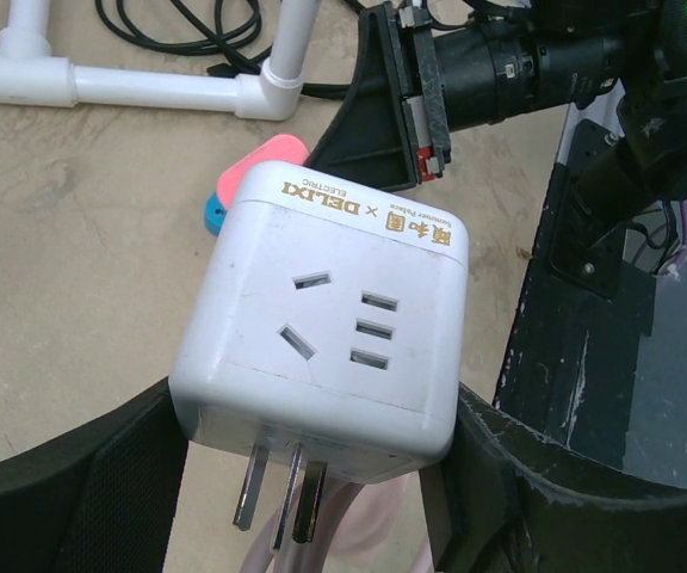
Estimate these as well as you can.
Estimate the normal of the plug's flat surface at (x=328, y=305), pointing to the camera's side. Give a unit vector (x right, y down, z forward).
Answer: x=0.21, y=-0.43, z=-0.88
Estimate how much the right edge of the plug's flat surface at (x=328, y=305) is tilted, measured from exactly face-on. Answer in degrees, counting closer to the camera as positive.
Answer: -12
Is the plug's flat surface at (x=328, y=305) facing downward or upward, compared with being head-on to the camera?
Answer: Up.
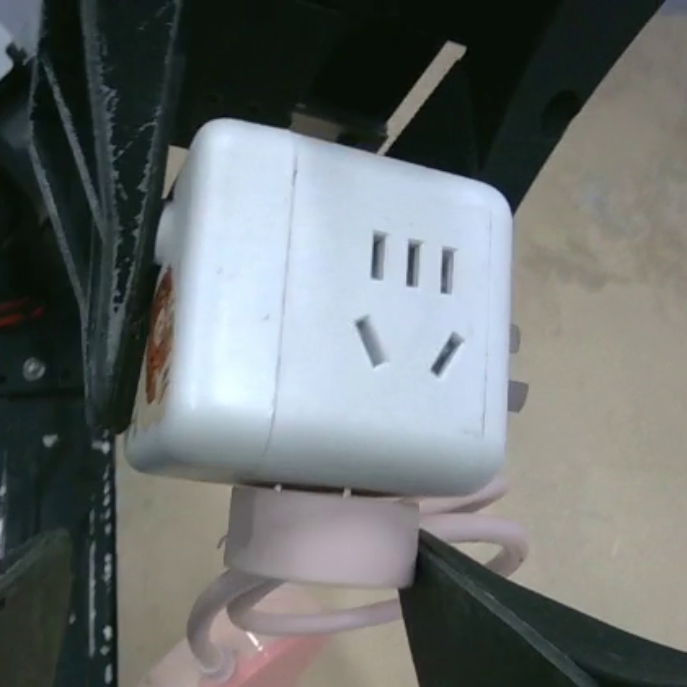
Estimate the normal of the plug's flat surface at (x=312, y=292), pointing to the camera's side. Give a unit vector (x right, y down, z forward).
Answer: x=0.42, y=-0.22, z=-0.88
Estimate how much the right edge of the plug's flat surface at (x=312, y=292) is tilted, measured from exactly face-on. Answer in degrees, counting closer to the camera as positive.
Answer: -24
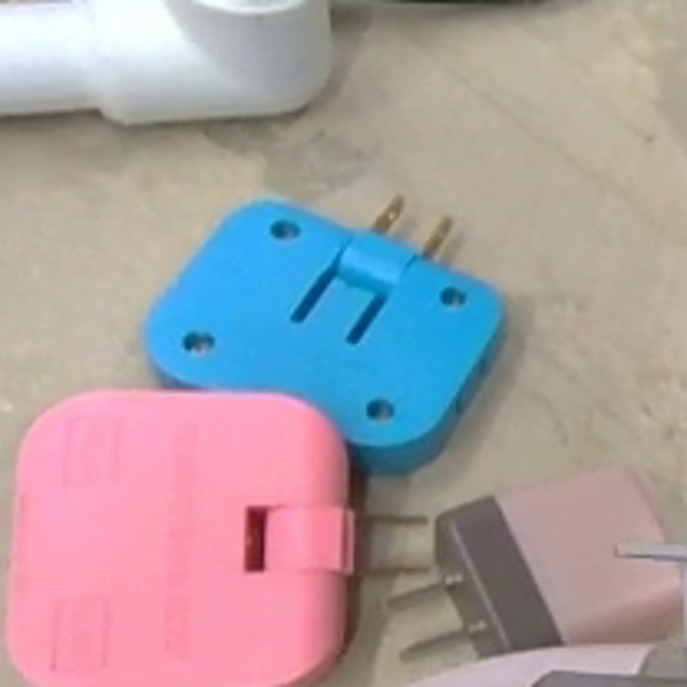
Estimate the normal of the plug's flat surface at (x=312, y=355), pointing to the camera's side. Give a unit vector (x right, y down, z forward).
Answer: x=-0.03, y=-0.52, z=-0.85
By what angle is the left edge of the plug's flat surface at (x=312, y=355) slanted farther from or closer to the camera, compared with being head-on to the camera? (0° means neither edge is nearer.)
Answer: Farther by 3 degrees.
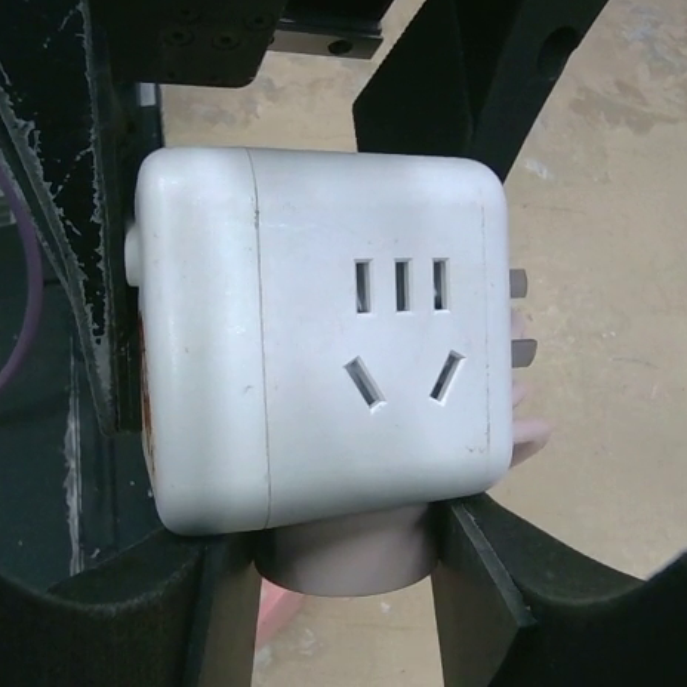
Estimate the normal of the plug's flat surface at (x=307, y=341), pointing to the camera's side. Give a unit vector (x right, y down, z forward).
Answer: x=0.33, y=0.03, z=-0.94
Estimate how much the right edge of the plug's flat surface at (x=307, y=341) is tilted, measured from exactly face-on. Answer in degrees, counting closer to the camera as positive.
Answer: -16
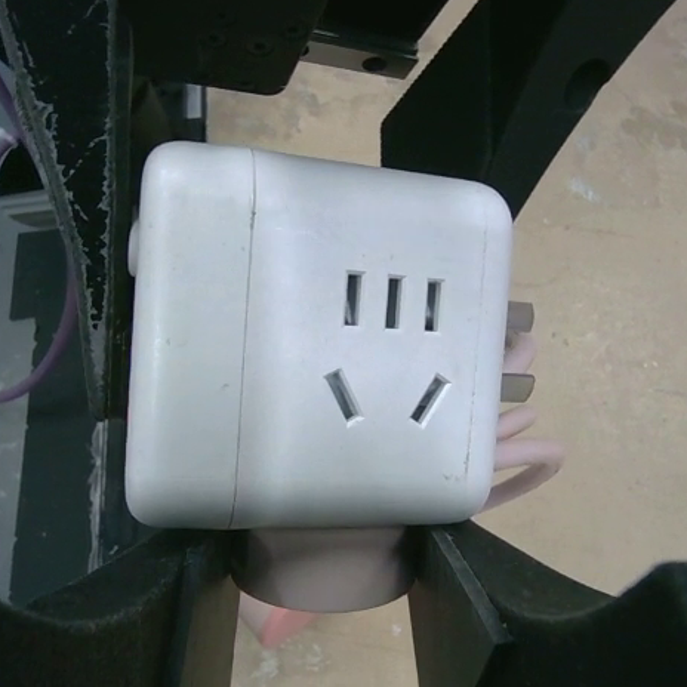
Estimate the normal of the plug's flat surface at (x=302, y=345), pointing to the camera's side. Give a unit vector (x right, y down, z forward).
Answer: x=0.26, y=0.06, z=-0.96
